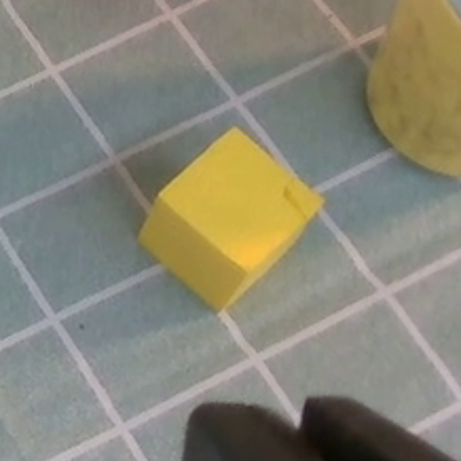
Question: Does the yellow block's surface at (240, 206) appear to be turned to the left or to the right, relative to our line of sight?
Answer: To the right

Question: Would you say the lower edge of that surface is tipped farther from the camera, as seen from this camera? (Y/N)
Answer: N

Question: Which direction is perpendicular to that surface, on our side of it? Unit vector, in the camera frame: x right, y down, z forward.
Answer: [0.24, -0.38, -0.89]

